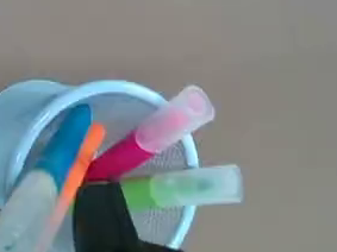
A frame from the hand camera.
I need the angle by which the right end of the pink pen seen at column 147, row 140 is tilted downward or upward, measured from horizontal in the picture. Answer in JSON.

{"direction": "up", "degrees": 35}

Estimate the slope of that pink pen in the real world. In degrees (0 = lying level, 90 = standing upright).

49°

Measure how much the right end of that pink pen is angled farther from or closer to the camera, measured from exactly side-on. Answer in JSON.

{"direction": "closer", "degrees": 34}

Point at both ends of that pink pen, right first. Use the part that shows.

column 208, row 97 and column 87, row 182

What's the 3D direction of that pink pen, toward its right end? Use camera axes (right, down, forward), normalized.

x=0.70, y=-0.51, z=-0.51

